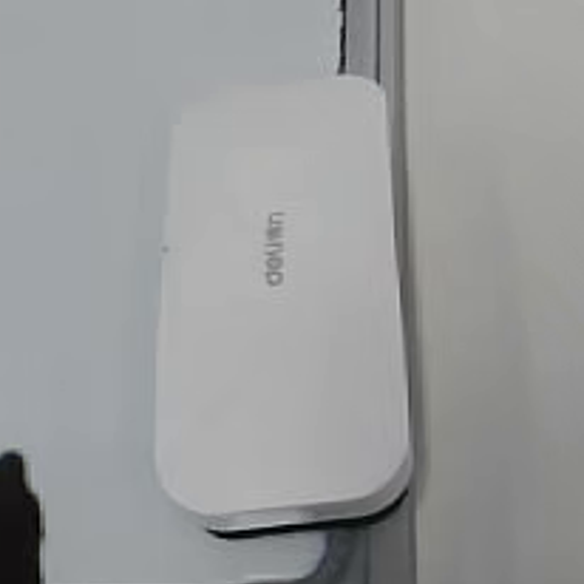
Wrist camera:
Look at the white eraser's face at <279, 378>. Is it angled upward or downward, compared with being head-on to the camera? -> up
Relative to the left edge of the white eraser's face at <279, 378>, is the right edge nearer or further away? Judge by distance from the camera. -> nearer
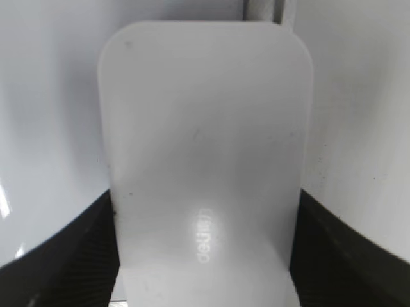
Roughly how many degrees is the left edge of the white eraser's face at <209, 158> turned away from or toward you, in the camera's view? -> toward by 1°
